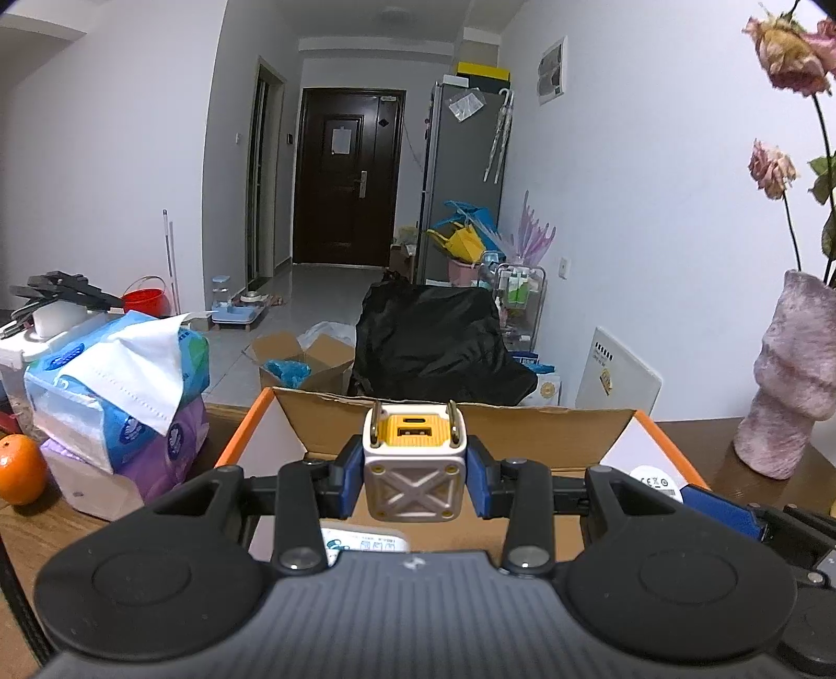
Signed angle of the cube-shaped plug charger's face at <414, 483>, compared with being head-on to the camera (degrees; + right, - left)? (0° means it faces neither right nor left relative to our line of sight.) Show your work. Normal (right, down, forward): [0.03, 0.48, -0.87]
Result: 2
